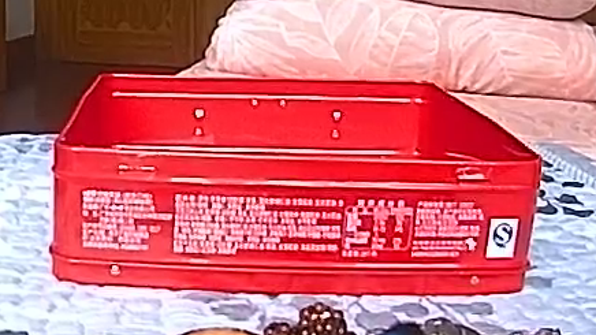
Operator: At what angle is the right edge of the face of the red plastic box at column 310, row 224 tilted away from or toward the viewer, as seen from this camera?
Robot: 8° away from the viewer.
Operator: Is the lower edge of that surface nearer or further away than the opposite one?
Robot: Further away.
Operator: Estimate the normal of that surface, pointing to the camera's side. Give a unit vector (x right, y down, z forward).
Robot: (0.12, 0.24, -0.96)
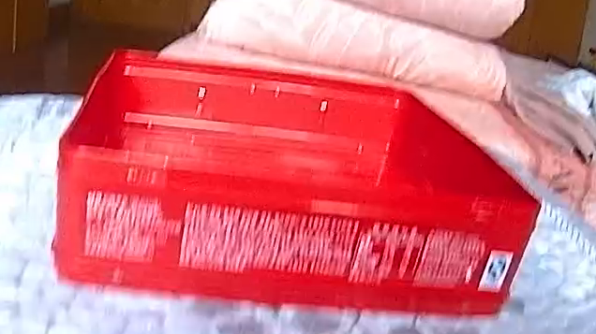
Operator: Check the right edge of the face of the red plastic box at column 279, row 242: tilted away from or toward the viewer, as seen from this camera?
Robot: Away from the viewer.
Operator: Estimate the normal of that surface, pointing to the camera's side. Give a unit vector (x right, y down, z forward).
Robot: (0.17, 0.36, -0.92)
